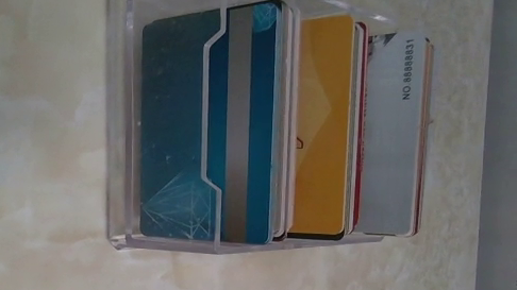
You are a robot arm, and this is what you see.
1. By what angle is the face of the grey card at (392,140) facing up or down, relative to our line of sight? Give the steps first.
Normal (right, down, forward): (-0.11, -0.10, -0.99)
Result: 6° up
